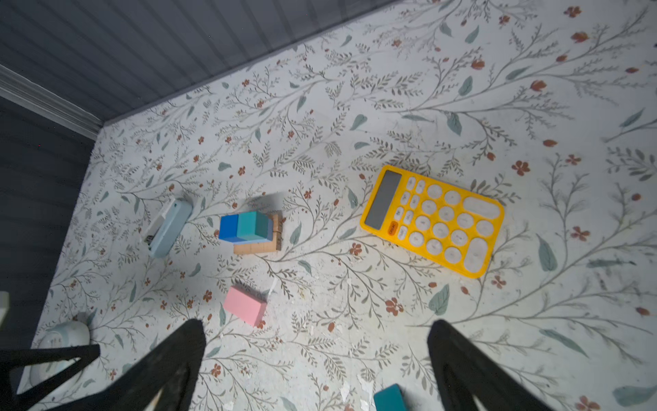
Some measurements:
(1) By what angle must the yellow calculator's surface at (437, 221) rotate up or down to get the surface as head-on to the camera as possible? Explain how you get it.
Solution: Normal (right, down, forward): [-0.26, -0.27, -0.92]
Result: turn it 13° down
